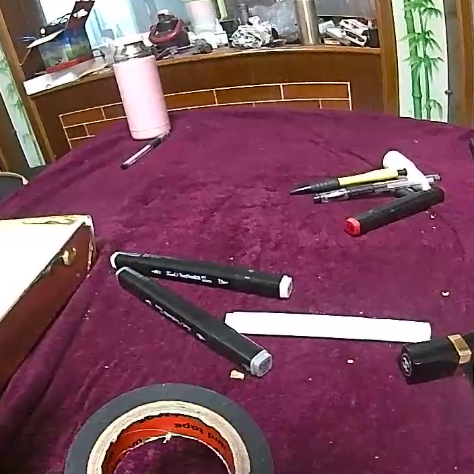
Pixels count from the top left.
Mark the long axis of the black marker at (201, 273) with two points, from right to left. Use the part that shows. (291, 290) and (110, 259)
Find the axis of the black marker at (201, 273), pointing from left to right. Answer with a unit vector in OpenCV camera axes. (0.91, 0.11, -0.39)
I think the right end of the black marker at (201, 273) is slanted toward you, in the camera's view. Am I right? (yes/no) Yes.
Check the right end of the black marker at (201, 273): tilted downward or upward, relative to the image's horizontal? Down.
